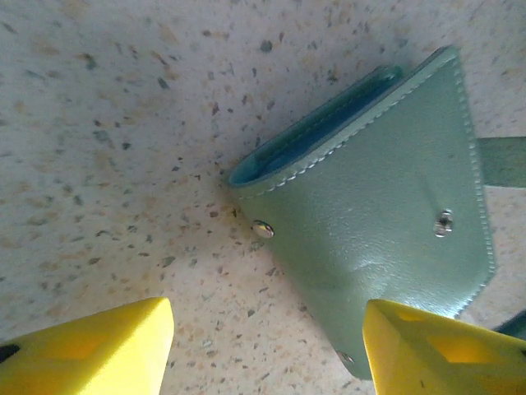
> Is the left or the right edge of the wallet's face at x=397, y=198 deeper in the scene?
Right
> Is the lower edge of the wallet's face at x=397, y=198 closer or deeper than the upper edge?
Deeper
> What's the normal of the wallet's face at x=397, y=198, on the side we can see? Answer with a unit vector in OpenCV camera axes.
x=0.40, y=0.28, z=-0.87
